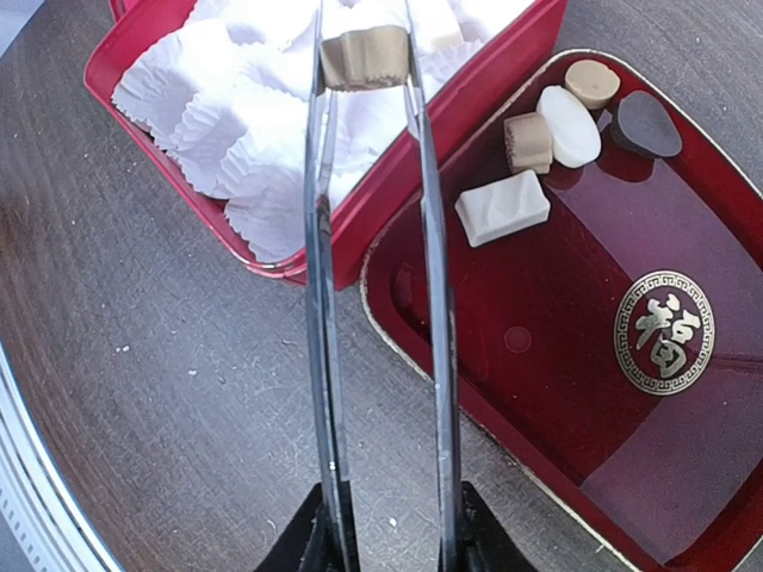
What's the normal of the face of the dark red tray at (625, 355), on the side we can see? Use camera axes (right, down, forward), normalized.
x=-0.18, y=-0.10, z=-0.98

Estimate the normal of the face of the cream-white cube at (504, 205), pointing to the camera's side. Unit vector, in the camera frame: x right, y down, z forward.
x=-0.14, y=-0.04, z=-0.99

